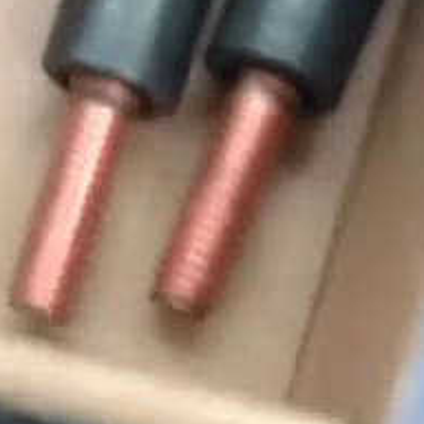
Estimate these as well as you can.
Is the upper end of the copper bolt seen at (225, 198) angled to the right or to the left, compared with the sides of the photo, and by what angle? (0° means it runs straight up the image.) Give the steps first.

Ends: upper (282, 78); lower (172, 310)
Result: to the right by 25°

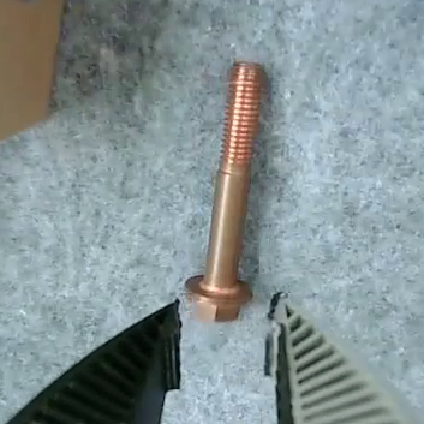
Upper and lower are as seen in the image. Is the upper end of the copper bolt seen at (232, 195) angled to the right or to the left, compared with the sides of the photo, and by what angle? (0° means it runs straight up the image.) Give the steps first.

Ends: upper (250, 63); lower (215, 321)
Result: to the right by 8°

